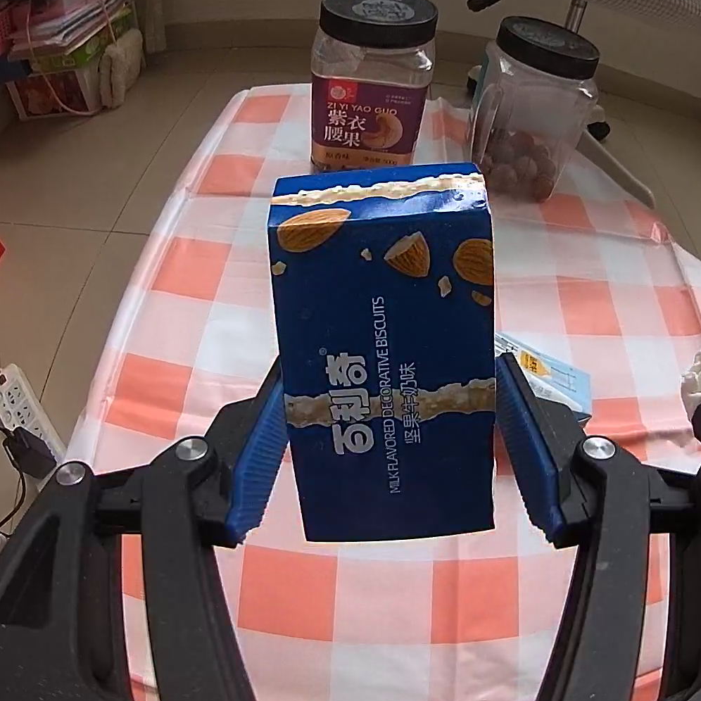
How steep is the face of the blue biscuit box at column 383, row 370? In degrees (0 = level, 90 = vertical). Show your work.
Normal (right, down, forward): [-0.08, 0.25, -0.96]
Up: [0.02, -0.44, -0.90]
Result: 41 degrees
